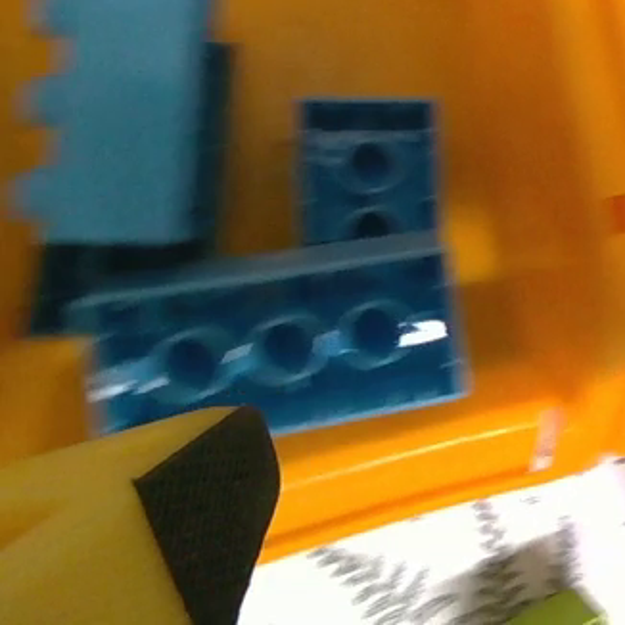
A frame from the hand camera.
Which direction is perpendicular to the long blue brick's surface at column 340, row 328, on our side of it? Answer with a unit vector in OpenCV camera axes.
[-0.08, 0.15, -0.98]
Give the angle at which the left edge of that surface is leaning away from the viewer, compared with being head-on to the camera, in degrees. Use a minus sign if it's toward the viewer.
3
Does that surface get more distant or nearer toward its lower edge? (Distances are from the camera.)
more distant
